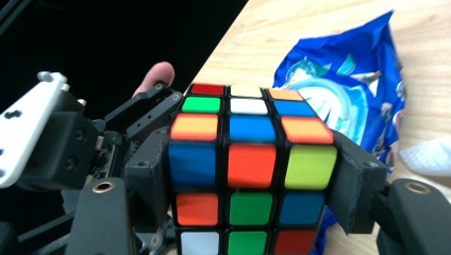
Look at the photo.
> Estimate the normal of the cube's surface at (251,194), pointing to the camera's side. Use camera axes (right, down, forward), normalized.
x=0.03, y=0.38, z=-0.92
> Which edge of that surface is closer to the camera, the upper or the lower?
the upper edge
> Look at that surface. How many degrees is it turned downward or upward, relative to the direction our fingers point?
downward by 5°
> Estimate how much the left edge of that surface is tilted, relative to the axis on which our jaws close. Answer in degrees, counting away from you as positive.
-2
